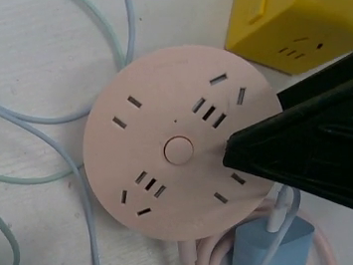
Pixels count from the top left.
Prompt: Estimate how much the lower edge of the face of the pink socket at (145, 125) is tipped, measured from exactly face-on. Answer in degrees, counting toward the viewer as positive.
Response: 0

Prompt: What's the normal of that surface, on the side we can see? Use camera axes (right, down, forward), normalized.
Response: (-0.02, 0.01, -1.00)

